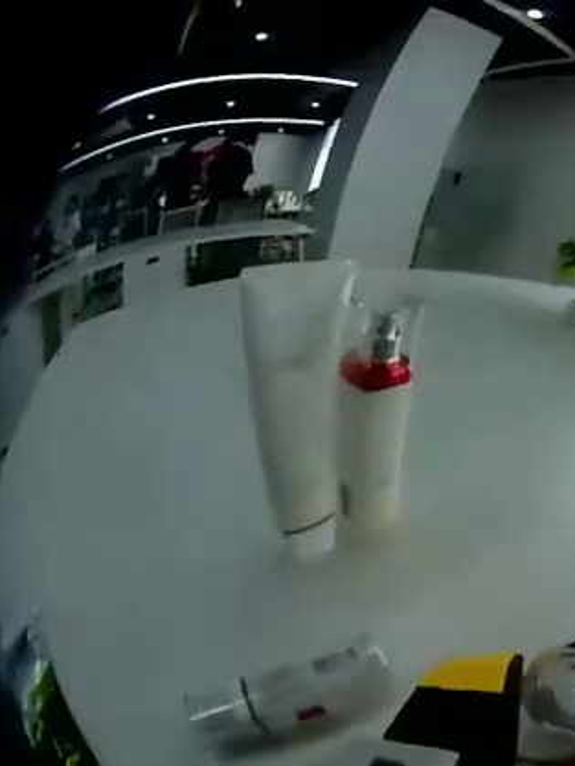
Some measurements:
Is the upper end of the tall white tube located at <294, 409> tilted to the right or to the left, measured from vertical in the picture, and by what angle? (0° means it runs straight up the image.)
3° left
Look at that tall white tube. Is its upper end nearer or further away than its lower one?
nearer
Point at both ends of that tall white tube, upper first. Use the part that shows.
<299, 262> and <315, 555>
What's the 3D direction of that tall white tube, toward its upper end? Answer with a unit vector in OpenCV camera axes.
(-0.07, -0.91, -0.41)
